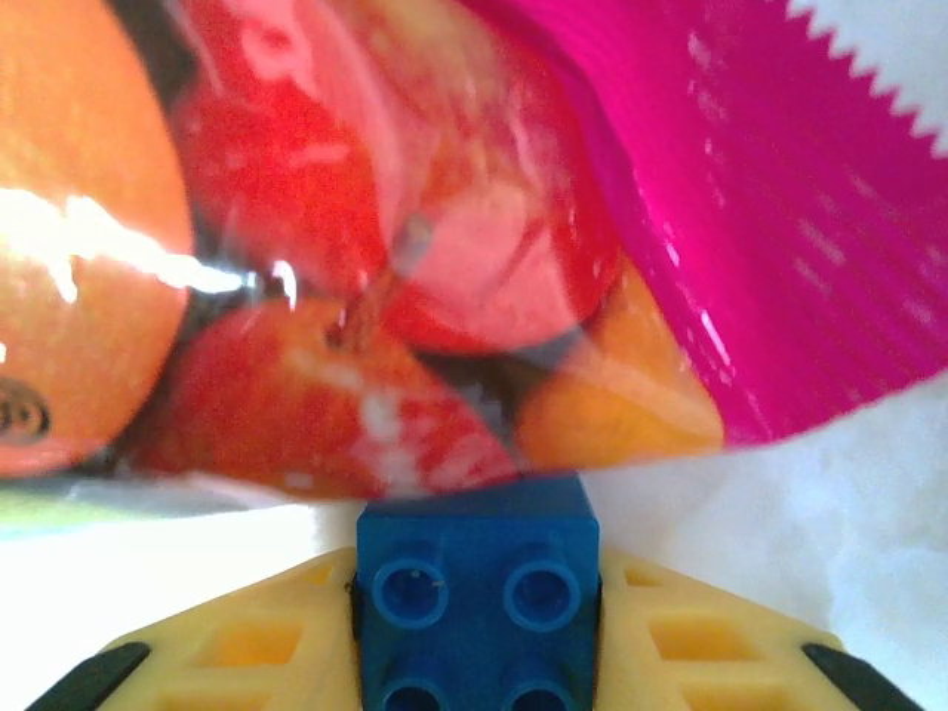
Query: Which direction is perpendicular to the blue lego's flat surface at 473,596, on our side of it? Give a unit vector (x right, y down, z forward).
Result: (-0.04, 0.03, -1.00)
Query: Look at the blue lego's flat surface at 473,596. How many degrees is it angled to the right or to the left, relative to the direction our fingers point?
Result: 3 deg left
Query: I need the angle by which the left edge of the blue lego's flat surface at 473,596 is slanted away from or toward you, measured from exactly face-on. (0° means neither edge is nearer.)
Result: 3 deg away
